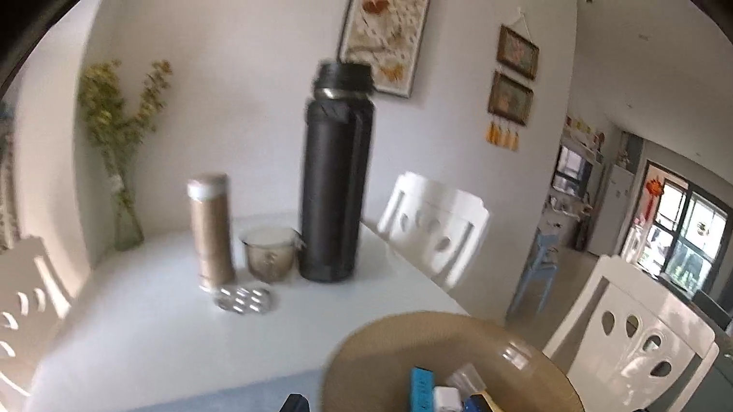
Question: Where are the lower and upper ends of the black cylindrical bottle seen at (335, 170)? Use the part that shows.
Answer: (328, 282) and (348, 62)

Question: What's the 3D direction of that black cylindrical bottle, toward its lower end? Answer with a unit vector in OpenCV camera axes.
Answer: x=-0.10, y=0.97, z=0.21

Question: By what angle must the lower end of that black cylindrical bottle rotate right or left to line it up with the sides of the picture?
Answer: turn it right by 5 deg

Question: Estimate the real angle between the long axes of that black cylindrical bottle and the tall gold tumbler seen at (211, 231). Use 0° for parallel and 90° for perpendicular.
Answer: 2 deg

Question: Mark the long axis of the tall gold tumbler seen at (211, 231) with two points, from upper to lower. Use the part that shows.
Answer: (207, 174) and (219, 288)

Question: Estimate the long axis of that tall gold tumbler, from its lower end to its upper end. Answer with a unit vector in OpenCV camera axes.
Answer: x=0.10, y=-0.97, z=-0.24

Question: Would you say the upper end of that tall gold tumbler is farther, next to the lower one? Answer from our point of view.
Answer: no

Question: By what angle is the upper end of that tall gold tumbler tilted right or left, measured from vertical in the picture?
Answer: left by 6 deg

